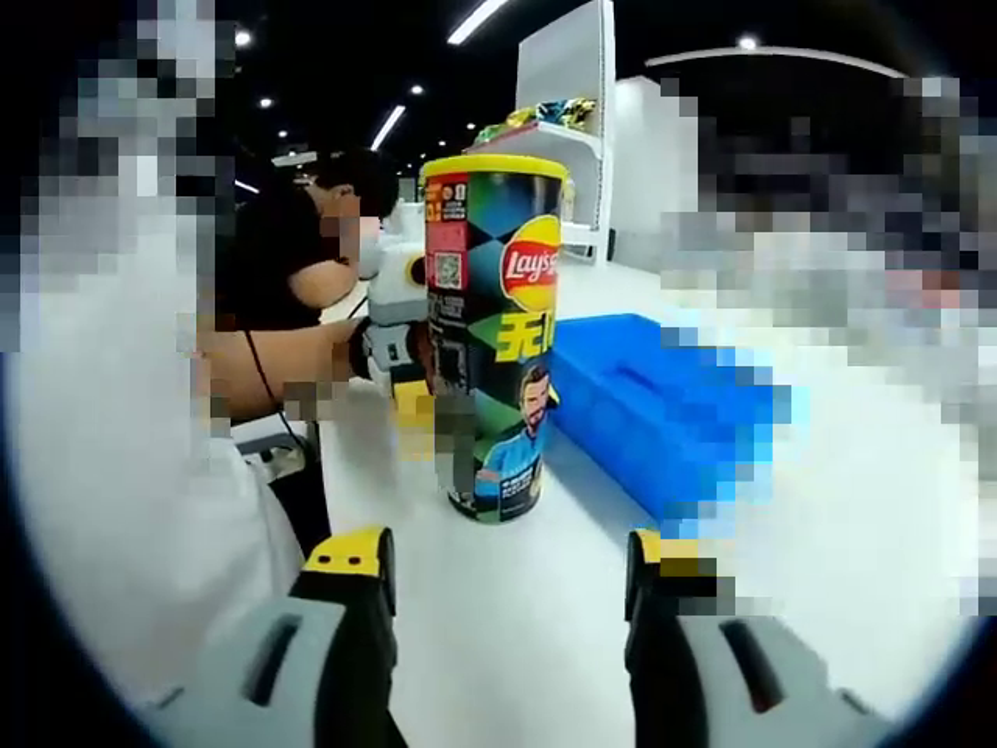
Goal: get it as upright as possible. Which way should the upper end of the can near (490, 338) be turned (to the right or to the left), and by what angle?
0°.
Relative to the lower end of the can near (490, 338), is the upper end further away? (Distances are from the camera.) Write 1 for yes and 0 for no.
0
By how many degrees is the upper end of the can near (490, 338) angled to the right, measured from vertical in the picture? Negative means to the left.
0
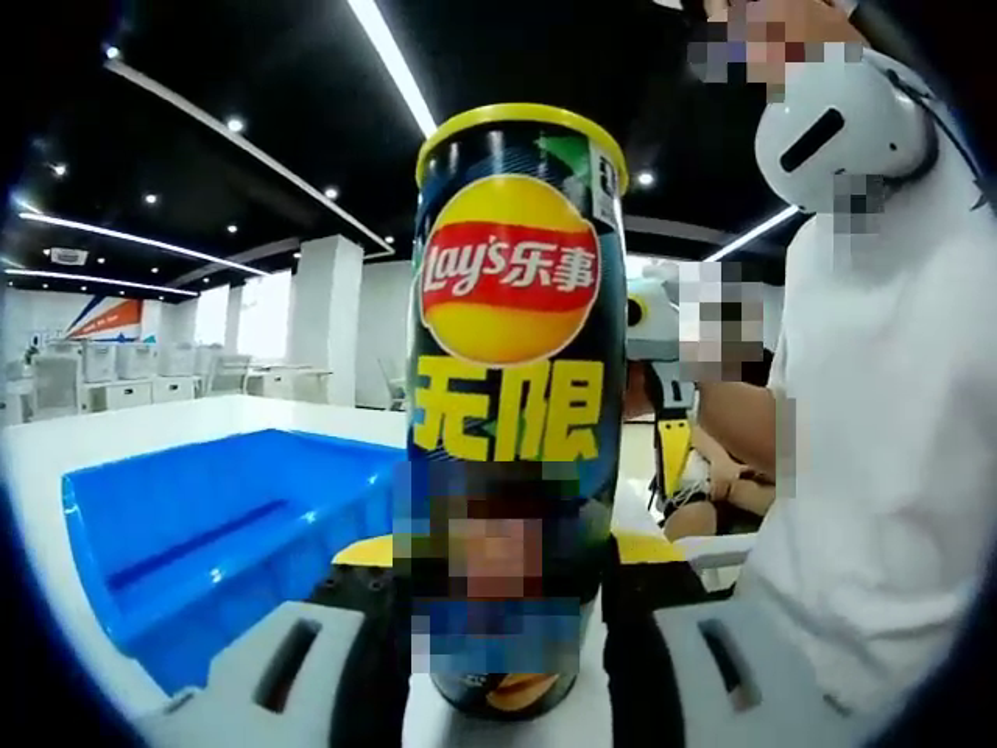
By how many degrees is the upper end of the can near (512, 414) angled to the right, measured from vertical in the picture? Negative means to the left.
1
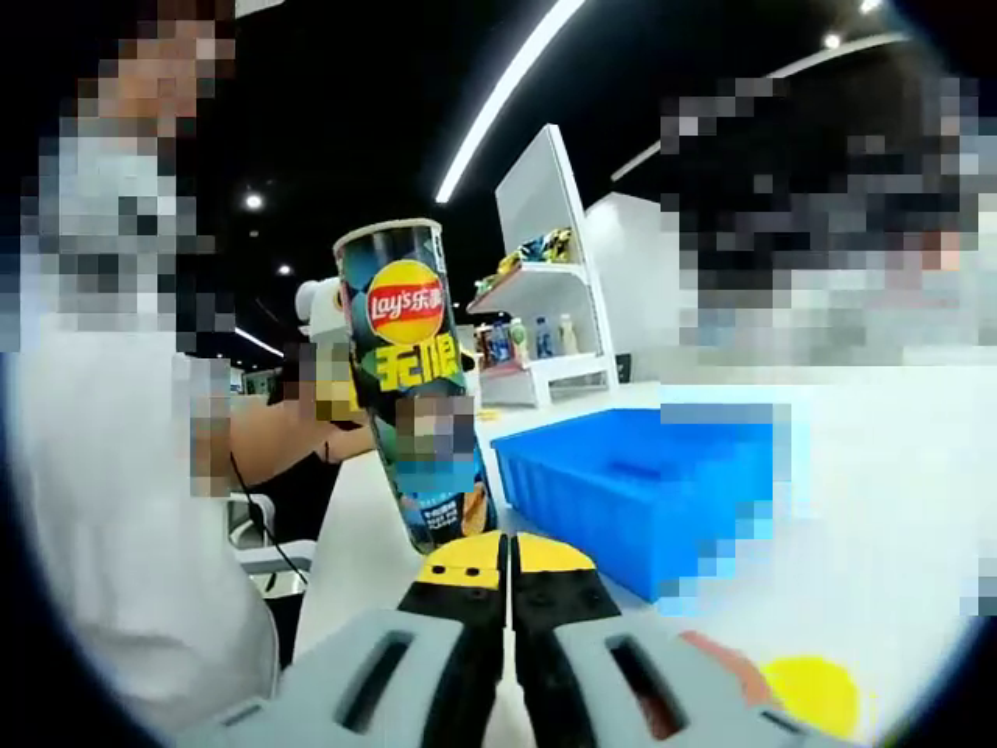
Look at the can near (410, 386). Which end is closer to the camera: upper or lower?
The upper end.
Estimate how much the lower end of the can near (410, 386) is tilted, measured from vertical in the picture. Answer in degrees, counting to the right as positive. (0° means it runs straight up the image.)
11
